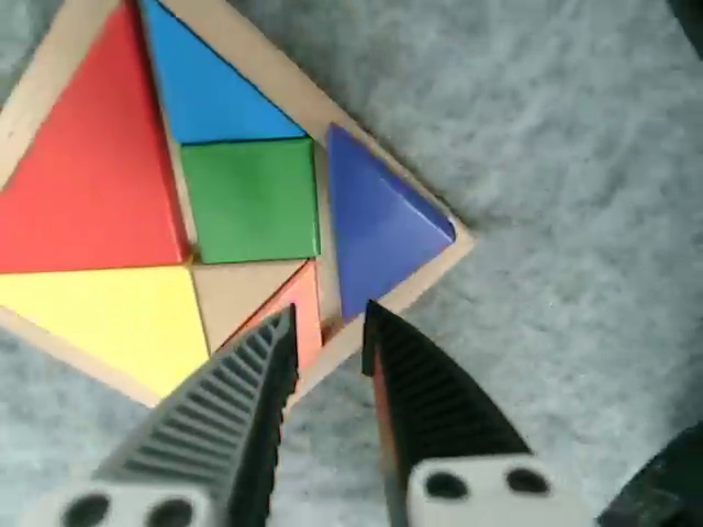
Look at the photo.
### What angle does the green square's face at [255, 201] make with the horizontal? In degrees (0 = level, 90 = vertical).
1°

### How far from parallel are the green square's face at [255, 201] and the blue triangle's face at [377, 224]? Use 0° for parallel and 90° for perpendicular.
3°

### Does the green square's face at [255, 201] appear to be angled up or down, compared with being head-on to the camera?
Down

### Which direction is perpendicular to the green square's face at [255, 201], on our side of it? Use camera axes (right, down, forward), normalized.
[0.02, 0.50, -0.87]

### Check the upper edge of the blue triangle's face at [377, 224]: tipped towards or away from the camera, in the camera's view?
Towards the camera

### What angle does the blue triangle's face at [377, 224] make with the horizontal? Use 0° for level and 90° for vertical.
3°

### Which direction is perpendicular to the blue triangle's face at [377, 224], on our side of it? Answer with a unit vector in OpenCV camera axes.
[-0.02, 0.52, -0.85]

